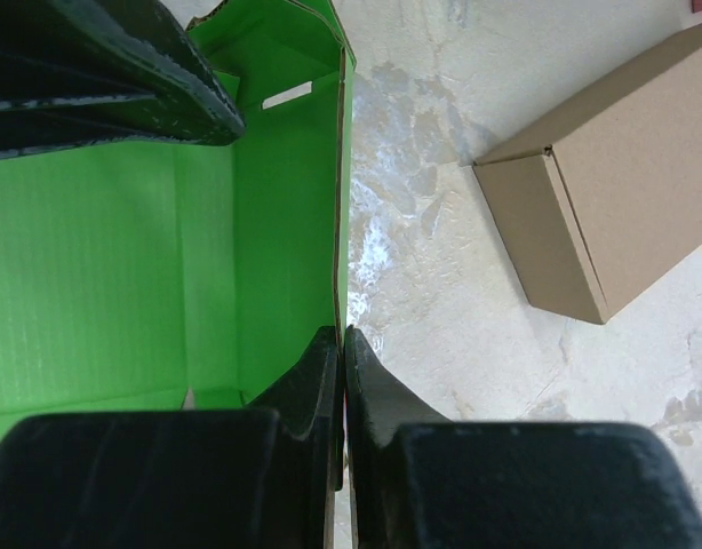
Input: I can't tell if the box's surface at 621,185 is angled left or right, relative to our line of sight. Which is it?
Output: right
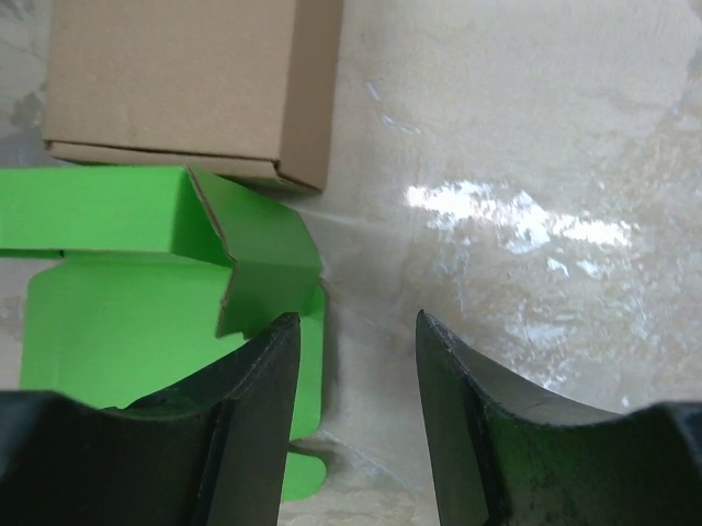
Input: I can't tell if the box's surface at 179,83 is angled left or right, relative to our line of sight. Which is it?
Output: left
